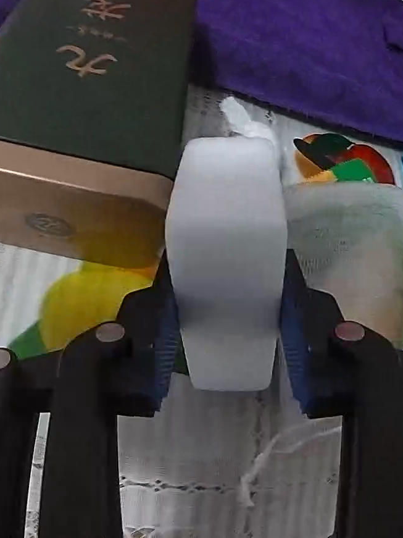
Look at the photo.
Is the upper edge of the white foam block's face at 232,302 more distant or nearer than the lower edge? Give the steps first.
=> Normal (right, down, forward): (-0.06, 0.69, -0.72)
Result: nearer
